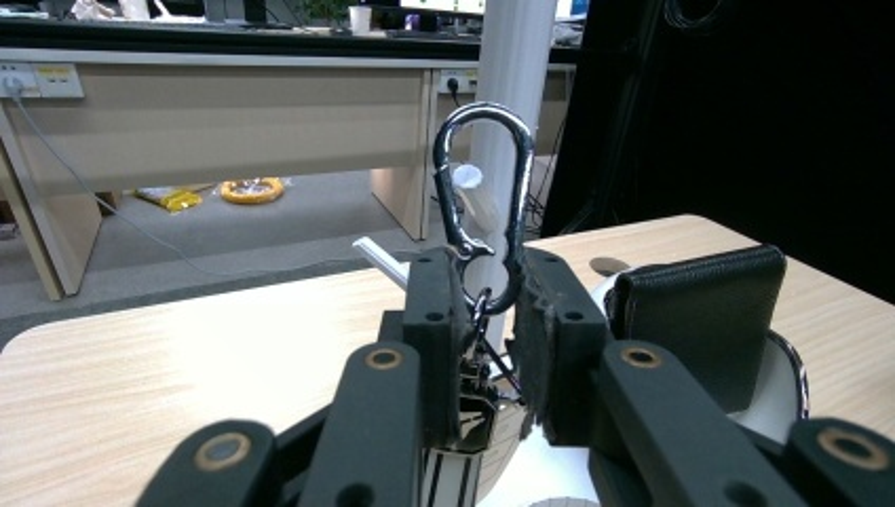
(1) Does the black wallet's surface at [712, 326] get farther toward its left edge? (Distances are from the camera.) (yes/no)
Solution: no
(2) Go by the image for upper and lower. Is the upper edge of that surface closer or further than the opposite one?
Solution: closer
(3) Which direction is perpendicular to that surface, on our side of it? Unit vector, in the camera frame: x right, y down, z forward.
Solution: [0.23, 0.35, -0.91]
